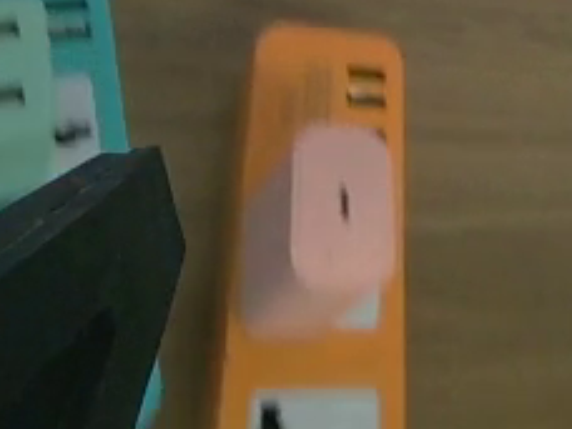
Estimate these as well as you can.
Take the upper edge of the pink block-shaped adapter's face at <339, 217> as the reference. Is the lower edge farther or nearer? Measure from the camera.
nearer
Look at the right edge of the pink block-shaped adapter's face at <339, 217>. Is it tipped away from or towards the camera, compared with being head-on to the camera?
away from the camera
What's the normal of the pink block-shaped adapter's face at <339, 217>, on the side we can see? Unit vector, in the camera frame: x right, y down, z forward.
x=0.28, y=-0.29, z=-0.91
